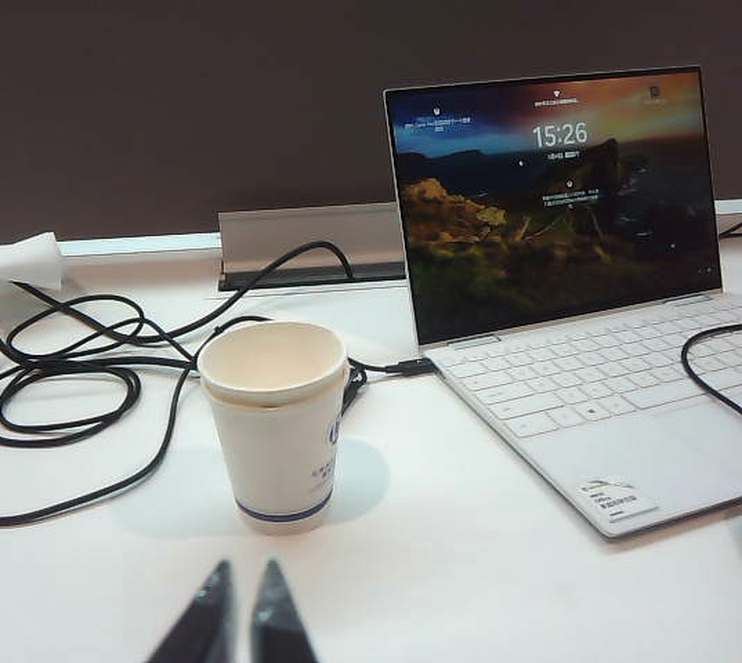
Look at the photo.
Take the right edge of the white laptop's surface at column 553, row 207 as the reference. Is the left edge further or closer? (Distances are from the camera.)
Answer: Closer.
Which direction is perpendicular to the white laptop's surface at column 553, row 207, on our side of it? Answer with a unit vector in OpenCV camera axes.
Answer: [0.34, 0.06, -0.94]
